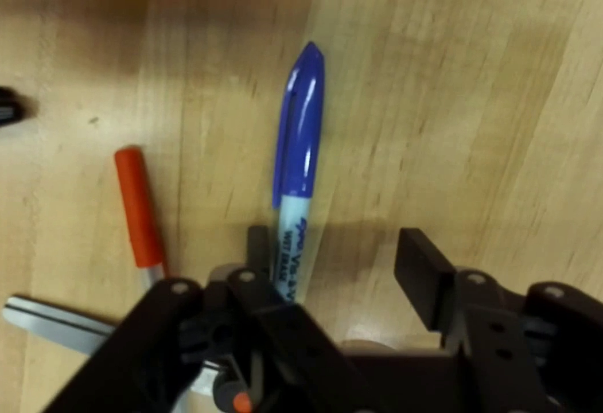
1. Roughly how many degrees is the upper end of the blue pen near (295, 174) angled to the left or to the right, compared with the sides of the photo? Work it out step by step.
Ends: upper (308, 42); lower (283, 299)
Result: 6° to the right
